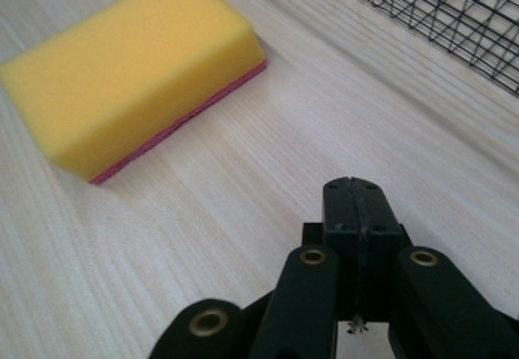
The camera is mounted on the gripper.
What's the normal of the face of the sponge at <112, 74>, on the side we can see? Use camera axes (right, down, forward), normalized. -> [-0.23, -0.39, -0.89]
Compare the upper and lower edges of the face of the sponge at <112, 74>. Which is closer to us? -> lower
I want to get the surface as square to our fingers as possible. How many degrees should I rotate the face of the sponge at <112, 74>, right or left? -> turn it 6° right
